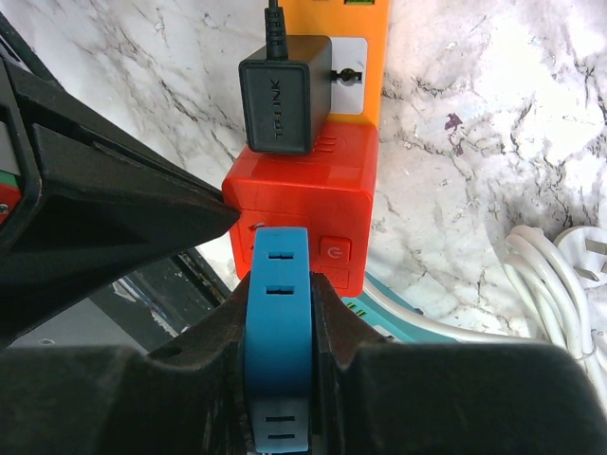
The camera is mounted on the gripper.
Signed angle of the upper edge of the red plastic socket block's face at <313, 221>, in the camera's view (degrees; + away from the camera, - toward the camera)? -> -38
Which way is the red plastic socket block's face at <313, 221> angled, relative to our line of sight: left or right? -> Left
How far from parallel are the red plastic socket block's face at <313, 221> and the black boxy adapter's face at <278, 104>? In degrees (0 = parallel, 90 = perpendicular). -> 2 degrees
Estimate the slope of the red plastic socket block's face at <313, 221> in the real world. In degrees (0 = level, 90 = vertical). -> 3 degrees
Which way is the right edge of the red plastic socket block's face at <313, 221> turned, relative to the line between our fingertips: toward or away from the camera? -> Toward the camera
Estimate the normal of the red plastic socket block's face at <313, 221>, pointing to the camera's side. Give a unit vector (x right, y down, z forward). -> [-0.20, 0.62, -0.76]
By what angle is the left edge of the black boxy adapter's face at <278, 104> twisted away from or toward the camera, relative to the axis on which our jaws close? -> 11 degrees away from the camera
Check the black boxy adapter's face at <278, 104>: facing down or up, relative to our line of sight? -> Down
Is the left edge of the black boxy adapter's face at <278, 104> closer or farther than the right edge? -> Farther
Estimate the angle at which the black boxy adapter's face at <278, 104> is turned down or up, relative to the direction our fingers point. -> 13 degrees up
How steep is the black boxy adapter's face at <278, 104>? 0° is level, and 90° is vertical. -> 1 degree
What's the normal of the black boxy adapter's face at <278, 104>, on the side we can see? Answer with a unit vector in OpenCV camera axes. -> [-0.20, 0.59, -0.78]
